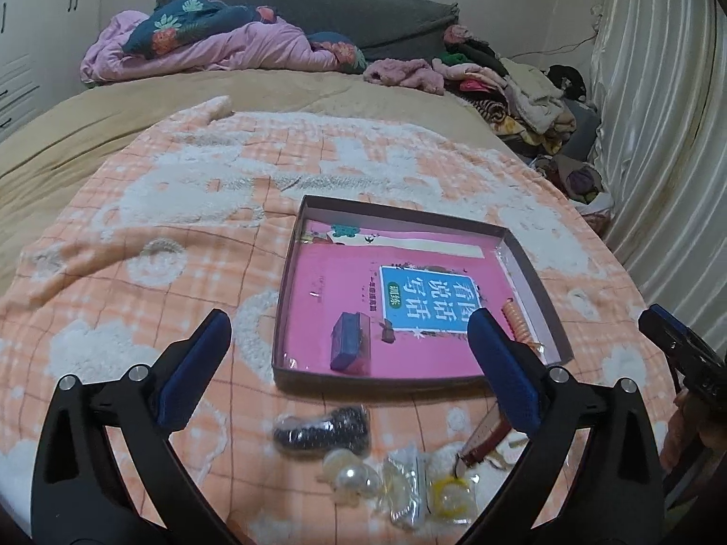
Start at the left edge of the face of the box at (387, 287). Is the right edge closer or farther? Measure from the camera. farther
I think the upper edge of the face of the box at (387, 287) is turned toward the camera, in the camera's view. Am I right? no
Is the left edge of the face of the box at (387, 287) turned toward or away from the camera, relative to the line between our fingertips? toward
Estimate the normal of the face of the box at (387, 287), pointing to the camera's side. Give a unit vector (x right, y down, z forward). x=0.21, y=-0.66, z=-0.72
